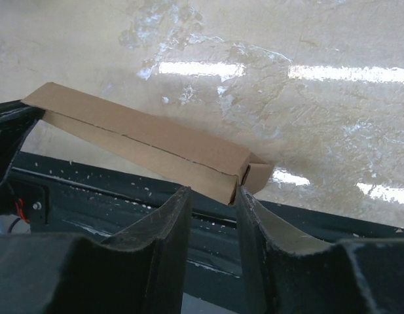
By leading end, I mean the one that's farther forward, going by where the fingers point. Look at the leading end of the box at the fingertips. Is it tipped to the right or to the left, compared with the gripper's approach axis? to the left
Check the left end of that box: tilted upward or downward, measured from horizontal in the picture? upward
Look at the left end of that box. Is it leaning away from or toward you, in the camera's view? away from me
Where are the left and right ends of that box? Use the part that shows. 25,93 and 265,187
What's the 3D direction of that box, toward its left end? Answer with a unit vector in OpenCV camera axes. x=-0.88, y=-0.34, z=0.34
